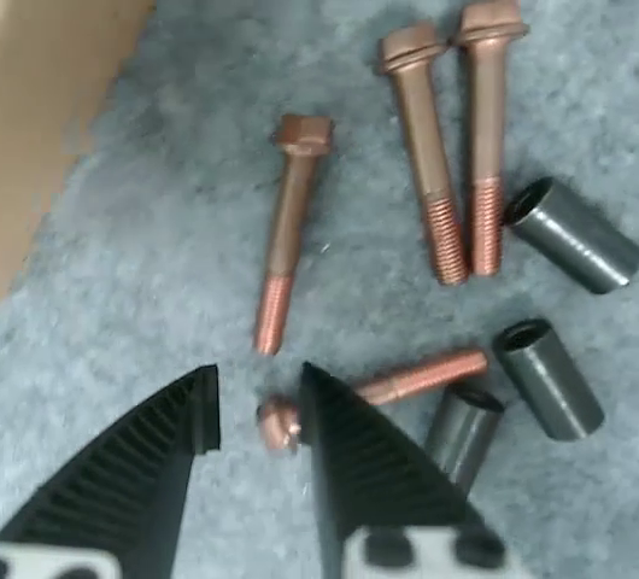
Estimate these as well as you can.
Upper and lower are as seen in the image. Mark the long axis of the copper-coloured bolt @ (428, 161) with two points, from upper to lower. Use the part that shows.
(400, 28) and (455, 284)
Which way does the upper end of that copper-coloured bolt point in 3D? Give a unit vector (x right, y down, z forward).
x=-0.26, y=-0.92, z=-0.29
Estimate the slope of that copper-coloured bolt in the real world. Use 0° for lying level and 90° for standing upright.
5°
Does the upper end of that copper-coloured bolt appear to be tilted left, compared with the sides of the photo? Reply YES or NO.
YES
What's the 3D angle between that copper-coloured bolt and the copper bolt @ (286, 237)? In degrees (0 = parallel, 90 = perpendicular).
26°
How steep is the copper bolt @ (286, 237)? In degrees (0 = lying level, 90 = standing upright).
5°
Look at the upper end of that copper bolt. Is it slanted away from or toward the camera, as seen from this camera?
toward the camera
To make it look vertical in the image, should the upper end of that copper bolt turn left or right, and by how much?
turn it left by 10°
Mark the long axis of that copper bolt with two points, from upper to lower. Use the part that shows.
(309, 114) and (265, 354)
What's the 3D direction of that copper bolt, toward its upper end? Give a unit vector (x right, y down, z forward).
x=0.19, y=-0.94, z=-0.29
